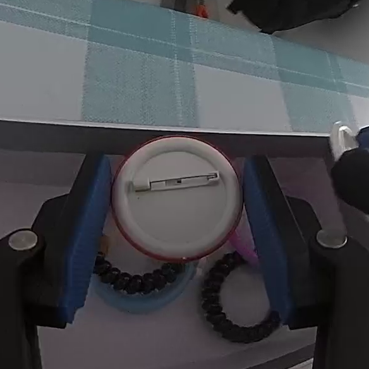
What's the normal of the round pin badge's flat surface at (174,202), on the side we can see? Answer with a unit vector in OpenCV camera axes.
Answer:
[0.04, -0.24, -0.97]
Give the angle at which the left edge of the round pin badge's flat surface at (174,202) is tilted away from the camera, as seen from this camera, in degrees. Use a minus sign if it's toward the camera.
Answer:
-1
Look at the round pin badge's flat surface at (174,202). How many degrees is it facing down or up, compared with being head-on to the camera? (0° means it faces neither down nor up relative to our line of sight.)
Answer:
Up by 11 deg.
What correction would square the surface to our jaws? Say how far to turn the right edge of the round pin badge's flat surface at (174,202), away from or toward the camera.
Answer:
0 deg.
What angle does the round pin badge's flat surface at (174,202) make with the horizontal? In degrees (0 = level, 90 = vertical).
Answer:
25 deg.
